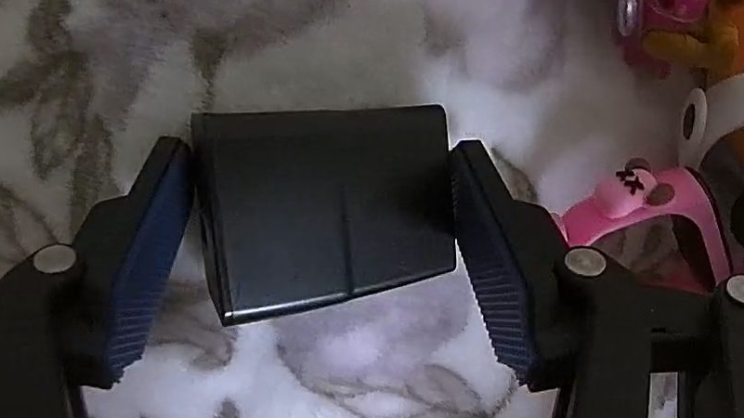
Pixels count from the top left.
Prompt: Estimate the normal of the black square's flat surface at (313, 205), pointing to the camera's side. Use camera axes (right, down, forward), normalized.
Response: x=0.31, y=0.10, z=-0.95

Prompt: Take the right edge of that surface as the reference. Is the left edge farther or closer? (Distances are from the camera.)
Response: Closer.

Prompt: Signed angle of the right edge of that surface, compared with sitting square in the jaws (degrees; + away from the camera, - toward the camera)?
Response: 11

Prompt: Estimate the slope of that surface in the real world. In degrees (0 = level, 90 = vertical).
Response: 9°.

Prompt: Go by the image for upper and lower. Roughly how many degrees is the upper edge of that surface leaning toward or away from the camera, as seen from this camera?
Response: 6° toward.

